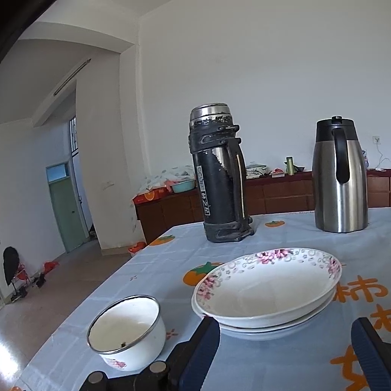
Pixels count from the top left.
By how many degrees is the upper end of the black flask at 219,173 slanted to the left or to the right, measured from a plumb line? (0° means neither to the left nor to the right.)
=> right by 2 degrees
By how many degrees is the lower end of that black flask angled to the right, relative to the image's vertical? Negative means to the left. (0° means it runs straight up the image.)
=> 7
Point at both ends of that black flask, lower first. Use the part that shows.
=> 229,243 and 213,103
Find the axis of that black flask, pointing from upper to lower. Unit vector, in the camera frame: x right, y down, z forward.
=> [0.17, 0.98, 0.10]
